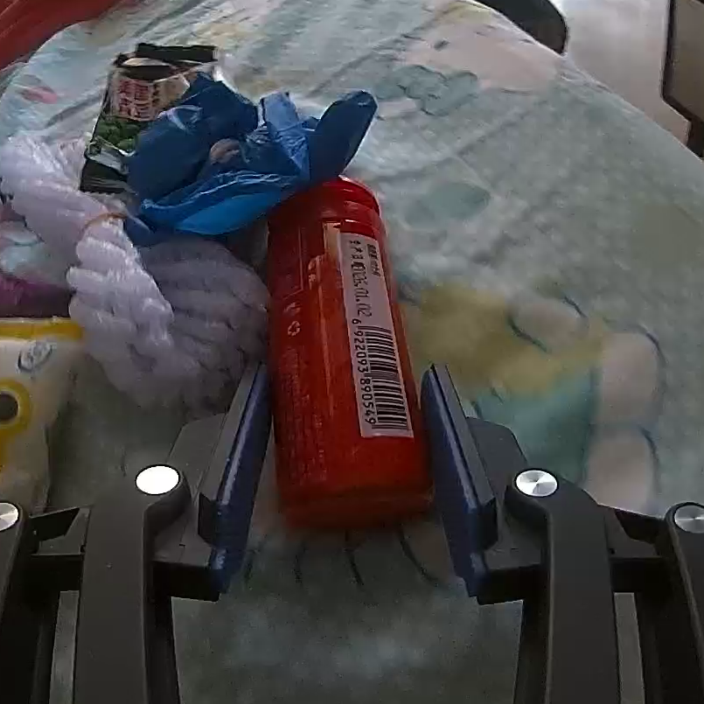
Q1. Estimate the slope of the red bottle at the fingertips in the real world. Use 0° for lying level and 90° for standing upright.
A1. 2 degrees

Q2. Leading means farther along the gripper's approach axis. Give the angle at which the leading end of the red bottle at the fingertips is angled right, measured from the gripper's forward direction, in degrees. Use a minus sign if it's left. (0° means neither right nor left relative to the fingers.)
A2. -6

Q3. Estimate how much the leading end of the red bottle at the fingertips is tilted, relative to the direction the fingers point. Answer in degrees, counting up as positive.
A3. 34

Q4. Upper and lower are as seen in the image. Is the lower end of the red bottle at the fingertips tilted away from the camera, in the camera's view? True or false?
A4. False

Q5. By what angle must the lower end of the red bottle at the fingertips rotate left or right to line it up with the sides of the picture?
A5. Turn it 5 degrees left

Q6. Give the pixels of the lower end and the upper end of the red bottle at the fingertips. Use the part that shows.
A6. 355,527 and 324,180

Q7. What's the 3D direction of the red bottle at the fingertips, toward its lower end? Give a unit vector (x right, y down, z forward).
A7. [0.09, 0.87, -0.49]

